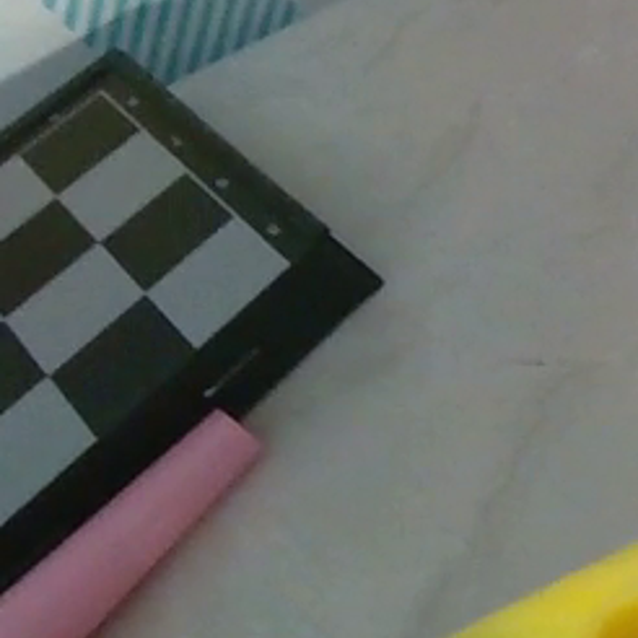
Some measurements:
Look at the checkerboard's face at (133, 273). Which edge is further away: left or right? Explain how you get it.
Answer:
Normal (right, down, forward): (-0.51, -0.47, -0.72)
Result: the left edge
